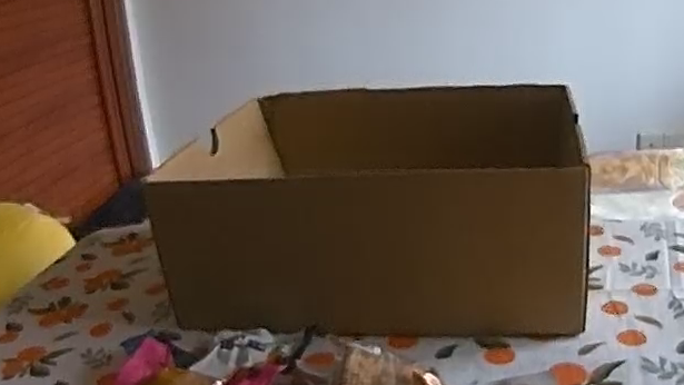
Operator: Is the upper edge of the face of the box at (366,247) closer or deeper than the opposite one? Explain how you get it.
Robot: Normal (right, down, forward): [-0.23, 0.42, -0.88]
Result: Closer
